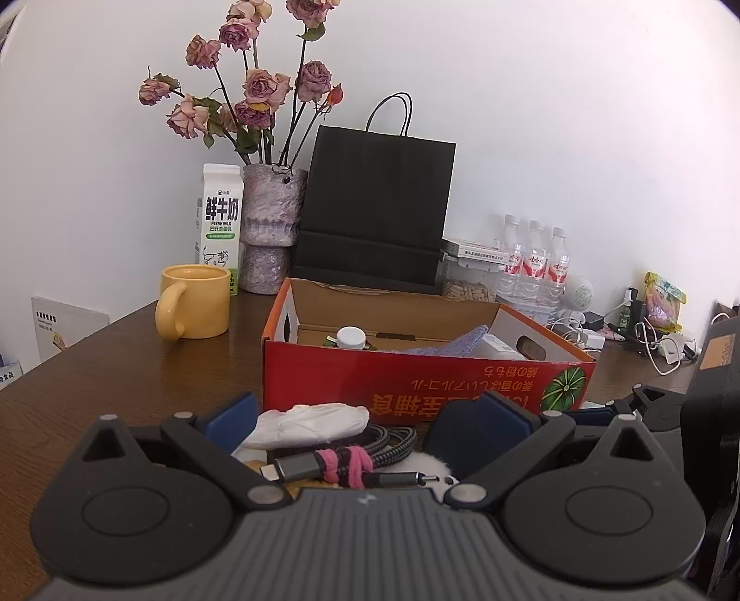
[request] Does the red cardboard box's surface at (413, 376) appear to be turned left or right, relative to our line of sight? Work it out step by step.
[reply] Normal (right, down, forward): x=0.14, y=0.31, z=-0.94
Result: Right
